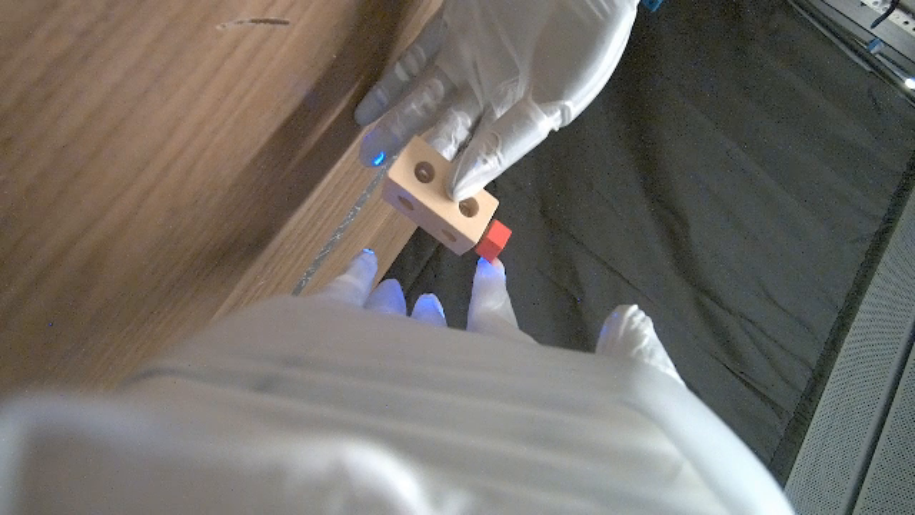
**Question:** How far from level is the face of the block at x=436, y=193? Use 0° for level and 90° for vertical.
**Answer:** 80 degrees

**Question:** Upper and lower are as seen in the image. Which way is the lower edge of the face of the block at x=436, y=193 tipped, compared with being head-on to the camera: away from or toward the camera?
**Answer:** toward

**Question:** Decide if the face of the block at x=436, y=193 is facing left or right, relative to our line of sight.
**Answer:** right

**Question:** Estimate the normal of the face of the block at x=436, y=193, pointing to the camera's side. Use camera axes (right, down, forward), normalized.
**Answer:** [0.24, -0.21, -0.95]

